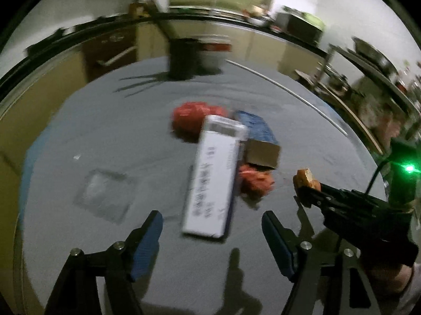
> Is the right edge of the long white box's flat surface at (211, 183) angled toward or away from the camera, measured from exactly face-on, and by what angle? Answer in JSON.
{"direction": "away", "degrees": 6}
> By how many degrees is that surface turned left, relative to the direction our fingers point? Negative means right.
-6
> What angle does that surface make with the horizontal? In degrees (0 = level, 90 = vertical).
25°
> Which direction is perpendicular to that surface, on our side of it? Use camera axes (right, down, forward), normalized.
(0.10, -0.25, -0.96)
